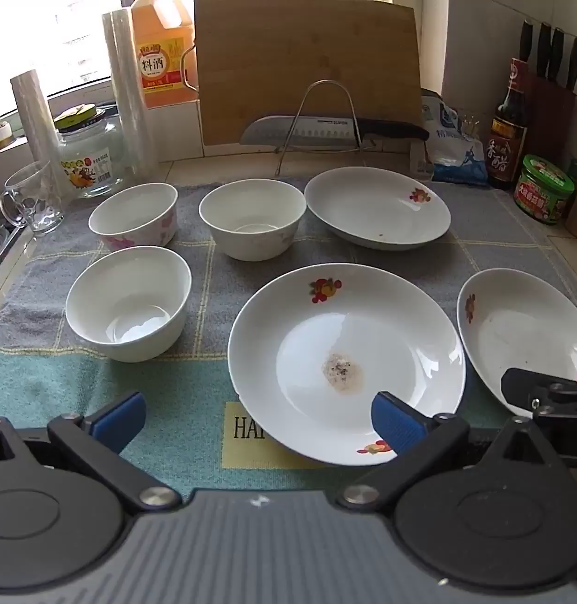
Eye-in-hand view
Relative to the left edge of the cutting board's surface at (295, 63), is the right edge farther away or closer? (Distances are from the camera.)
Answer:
farther away
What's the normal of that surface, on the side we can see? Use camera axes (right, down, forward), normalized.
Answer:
(0.13, 0.46, -0.88)
